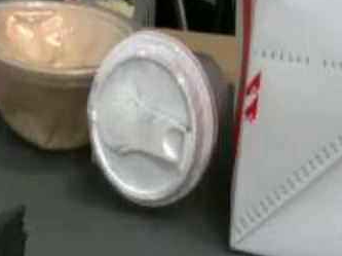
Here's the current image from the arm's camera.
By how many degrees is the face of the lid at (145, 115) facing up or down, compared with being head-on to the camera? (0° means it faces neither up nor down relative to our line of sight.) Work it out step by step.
Normal (right, down, forward): x=-0.25, y=0.10, z=-0.96
Result: down by 5 degrees

